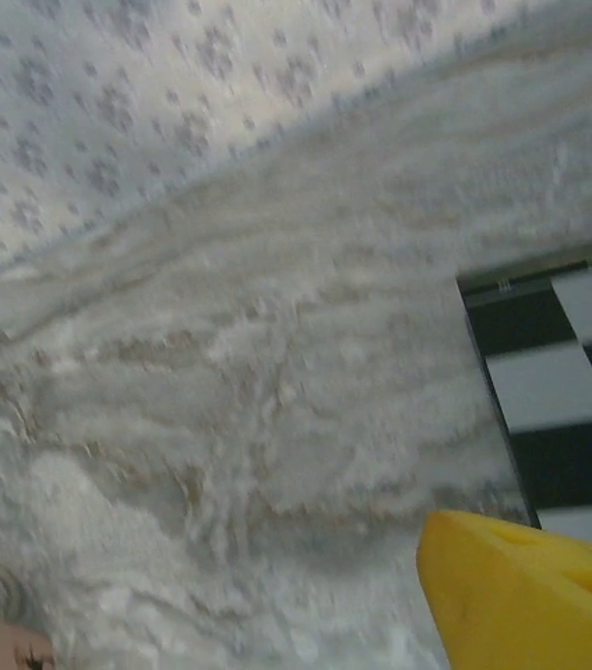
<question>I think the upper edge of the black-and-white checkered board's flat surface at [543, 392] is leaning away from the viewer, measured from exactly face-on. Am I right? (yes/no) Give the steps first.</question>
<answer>Normal (right, down, forward): (-0.33, -0.58, -0.74)
Result: yes</answer>
